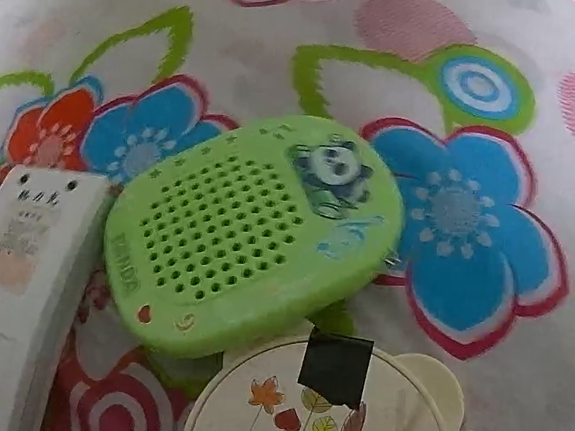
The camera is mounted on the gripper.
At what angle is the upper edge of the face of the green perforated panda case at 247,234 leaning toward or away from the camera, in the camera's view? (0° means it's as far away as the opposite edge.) 31° away.
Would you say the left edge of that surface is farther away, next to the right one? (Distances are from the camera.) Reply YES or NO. YES
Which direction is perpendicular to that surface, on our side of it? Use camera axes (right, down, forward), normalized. [-0.10, -0.54, -0.83]
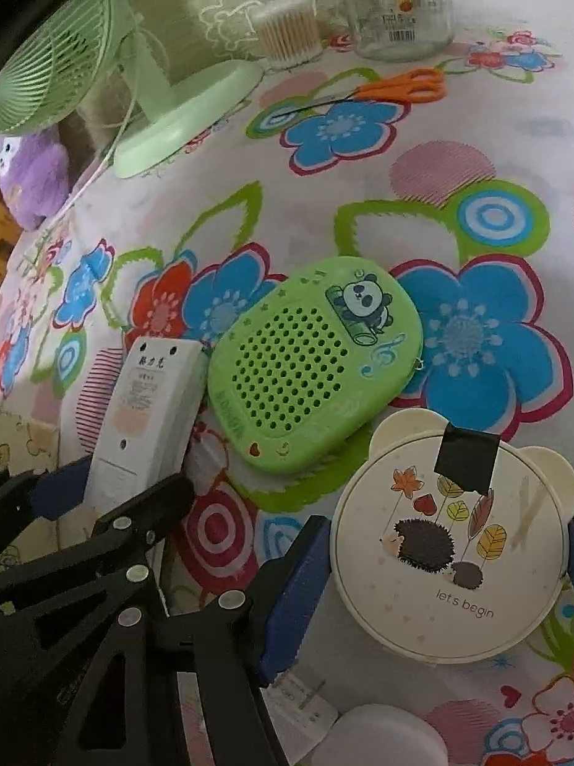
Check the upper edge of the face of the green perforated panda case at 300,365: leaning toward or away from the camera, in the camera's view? Away.
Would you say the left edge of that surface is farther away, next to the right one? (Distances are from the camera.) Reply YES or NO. YES
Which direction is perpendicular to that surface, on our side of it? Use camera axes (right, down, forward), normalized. [-0.44, -0.28, -0.85]
